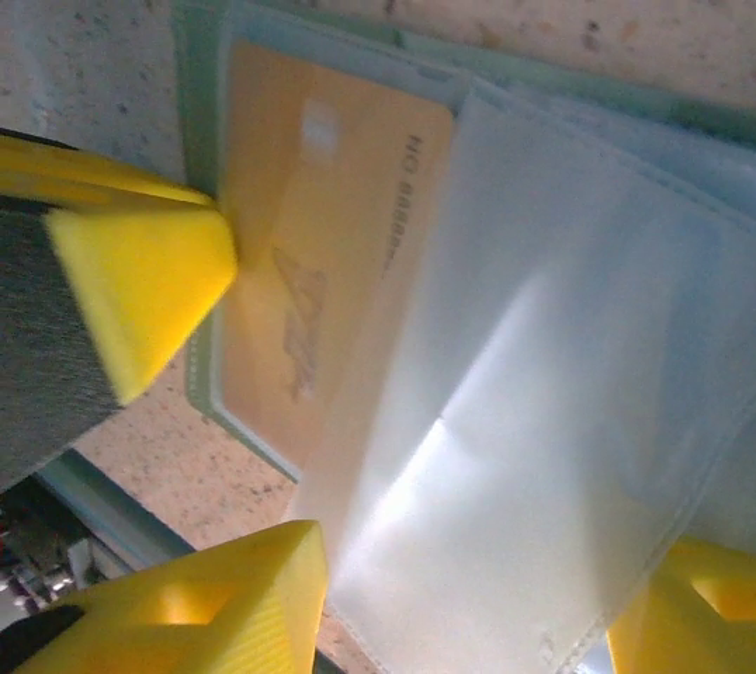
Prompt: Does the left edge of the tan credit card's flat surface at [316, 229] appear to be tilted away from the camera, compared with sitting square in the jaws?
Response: Yes.

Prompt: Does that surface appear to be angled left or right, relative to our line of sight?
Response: Left.

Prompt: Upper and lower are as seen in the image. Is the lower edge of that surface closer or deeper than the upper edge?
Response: Deeper.

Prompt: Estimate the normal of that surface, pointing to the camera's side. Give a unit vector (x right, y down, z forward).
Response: x=-0.65, y=0.30, z=-0.70

